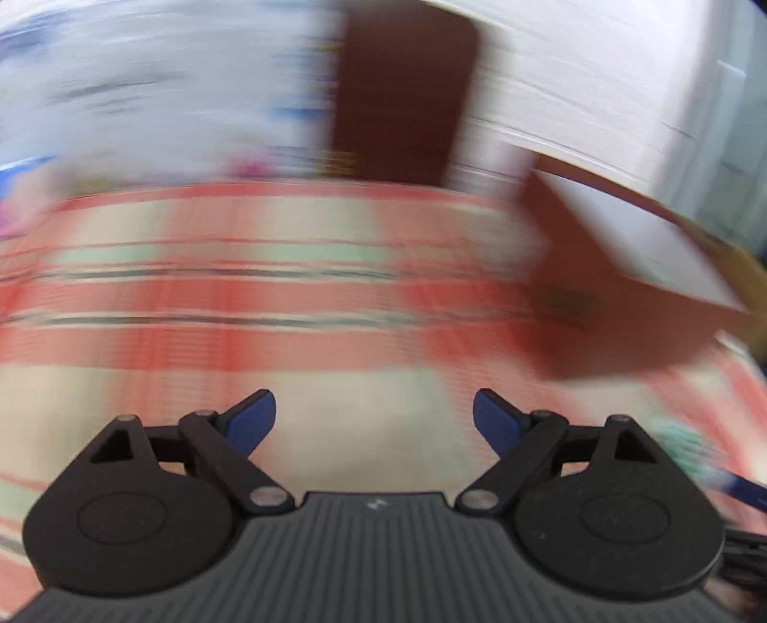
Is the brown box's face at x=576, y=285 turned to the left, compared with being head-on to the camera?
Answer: yes
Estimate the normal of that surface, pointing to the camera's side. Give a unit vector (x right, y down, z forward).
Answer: (-0.97, -0.07, -0.23)
